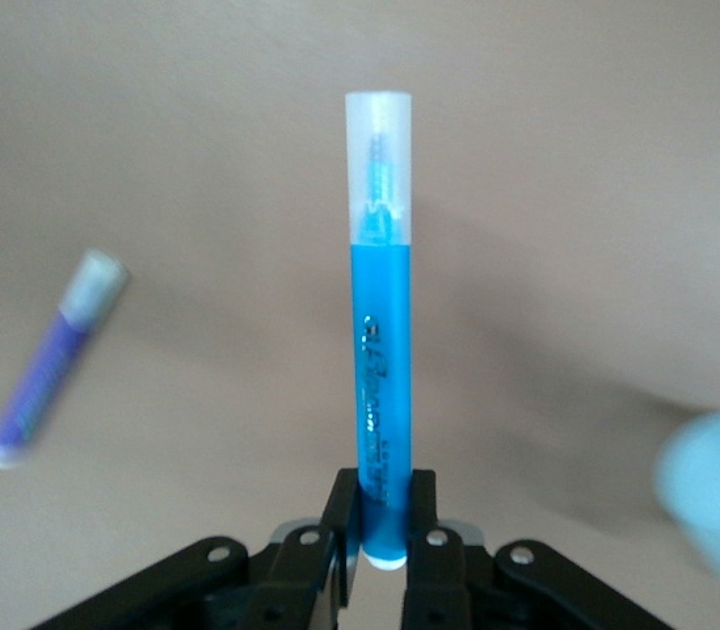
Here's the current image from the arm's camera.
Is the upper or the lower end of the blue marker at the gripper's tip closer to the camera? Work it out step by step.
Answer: Ends: lower column 388, row 569; upper column 378, row 92
Axis, upper to lower (right, down, forward): x=0.03, y=0.97, z=0.26
Result: The upper end.
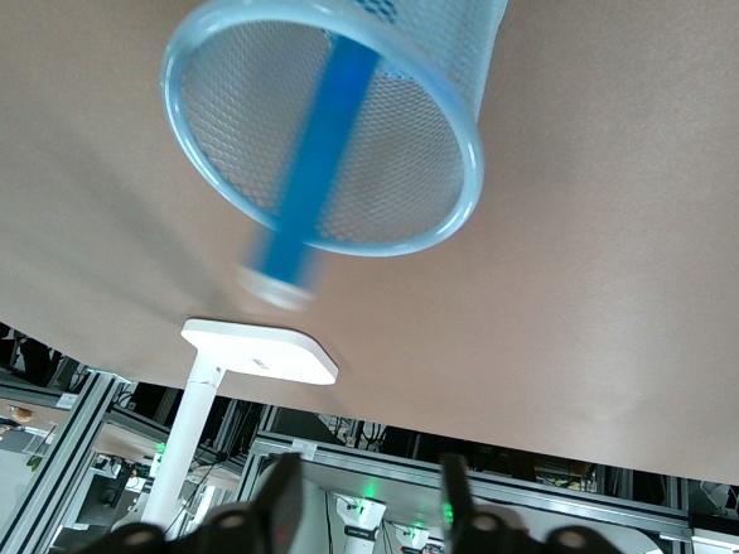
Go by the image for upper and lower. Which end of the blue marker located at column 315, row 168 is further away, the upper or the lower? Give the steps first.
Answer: Ends: upper column 358, row 44; lower column 275, row 281
Axis, lower to upper (right, down, forward): x=0.31, y=-0.94, z=0.11
Result: The upper end.
